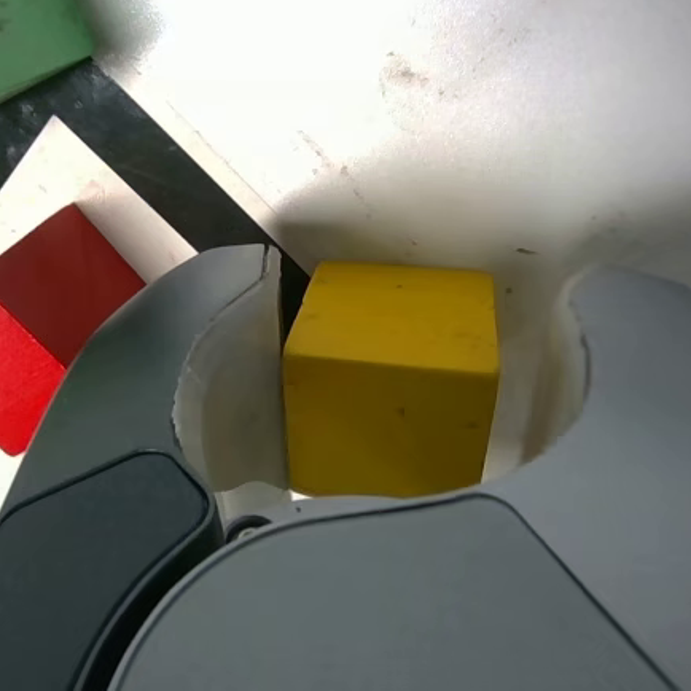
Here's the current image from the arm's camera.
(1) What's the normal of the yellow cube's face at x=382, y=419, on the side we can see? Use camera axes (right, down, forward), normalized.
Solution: [-0.14, 0.48, -0.86]
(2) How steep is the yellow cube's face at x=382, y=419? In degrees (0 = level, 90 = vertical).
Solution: 7 degrees.
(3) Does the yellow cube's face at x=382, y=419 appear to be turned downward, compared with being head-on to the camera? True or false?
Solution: True.
